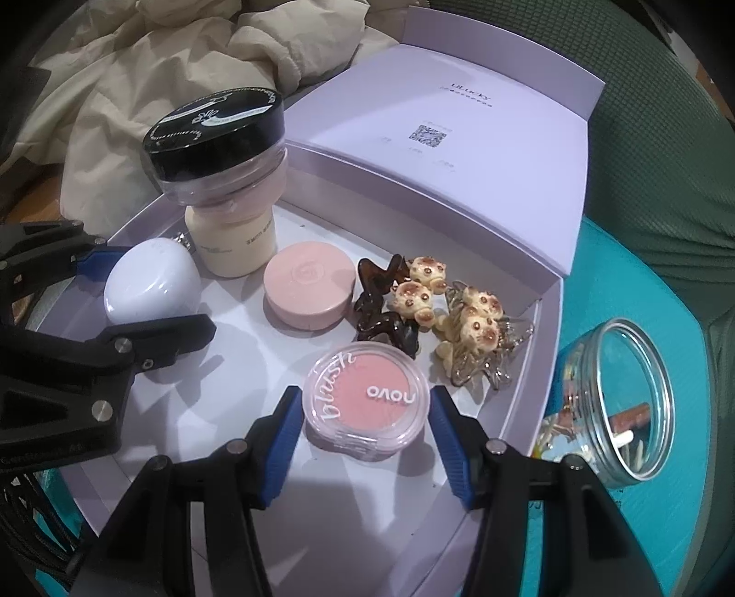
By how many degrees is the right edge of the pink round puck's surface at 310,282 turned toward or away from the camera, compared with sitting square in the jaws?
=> Away from the camera by 3°
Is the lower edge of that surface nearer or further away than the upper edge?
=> Nearer
